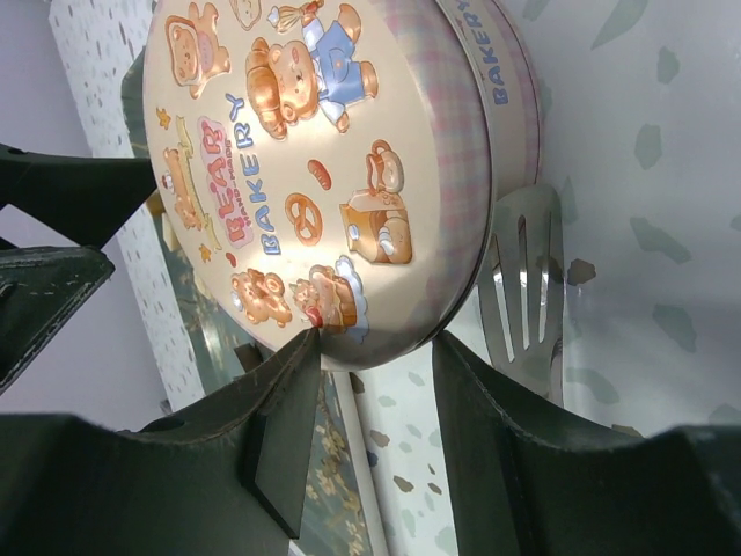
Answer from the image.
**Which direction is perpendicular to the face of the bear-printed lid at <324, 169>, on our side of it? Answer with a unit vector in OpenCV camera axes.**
(-0.63, 0.31, -0.71)

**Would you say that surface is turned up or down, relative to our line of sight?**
Down

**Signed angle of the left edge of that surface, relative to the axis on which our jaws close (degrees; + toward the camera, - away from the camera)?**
-38

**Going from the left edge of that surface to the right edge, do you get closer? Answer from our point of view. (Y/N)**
Y

